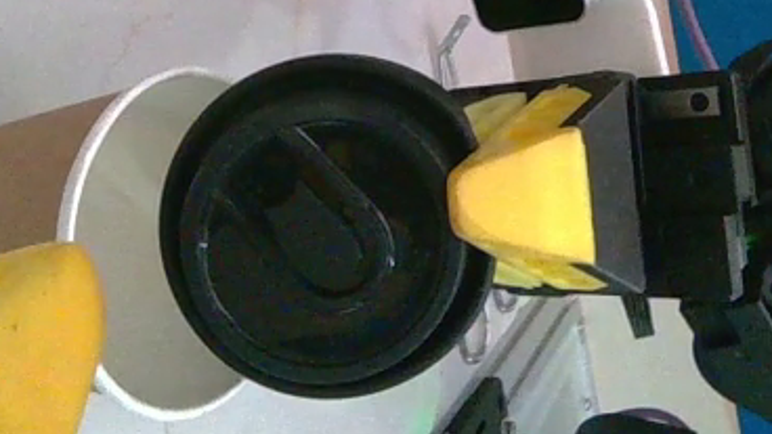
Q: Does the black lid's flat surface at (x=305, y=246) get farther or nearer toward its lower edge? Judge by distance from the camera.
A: Farther.
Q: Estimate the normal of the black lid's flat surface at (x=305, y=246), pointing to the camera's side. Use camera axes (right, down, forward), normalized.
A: (0.00, 0.28, -0.96)
